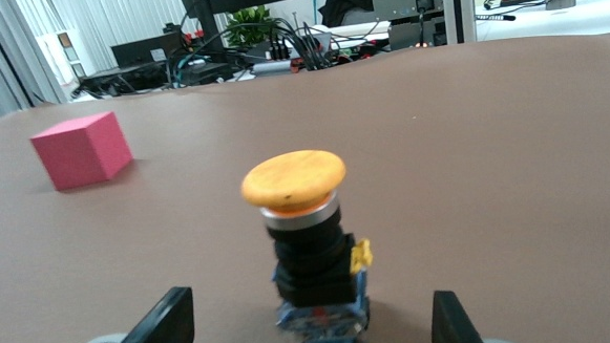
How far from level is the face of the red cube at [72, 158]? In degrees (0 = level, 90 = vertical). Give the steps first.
Normal (right, down, forward): [-0.05, 0.37, -0.93]
Up: [-0.24, -0.89, -0.40]
Result: 87°
